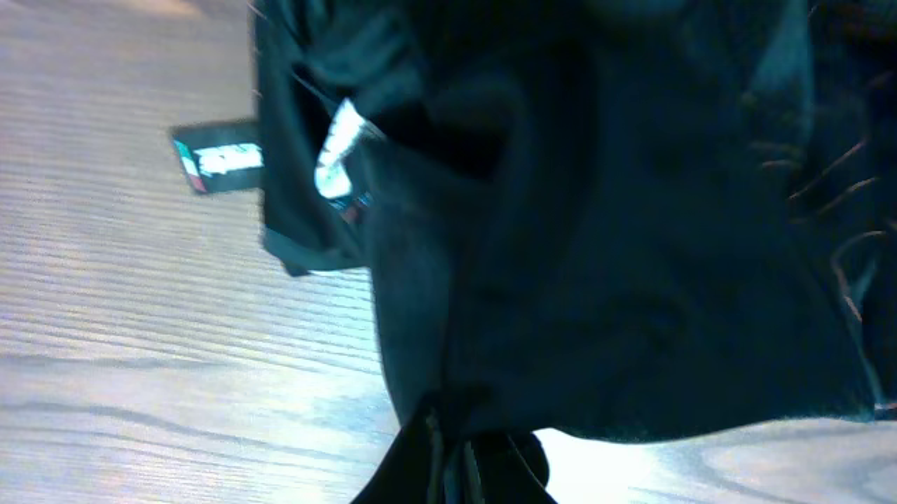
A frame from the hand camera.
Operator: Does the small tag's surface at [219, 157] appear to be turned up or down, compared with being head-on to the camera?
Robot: down
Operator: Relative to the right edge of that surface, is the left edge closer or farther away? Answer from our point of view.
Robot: farther away
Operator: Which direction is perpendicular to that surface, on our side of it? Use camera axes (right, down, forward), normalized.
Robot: x=-0.09, y=0.48, z=-0.87
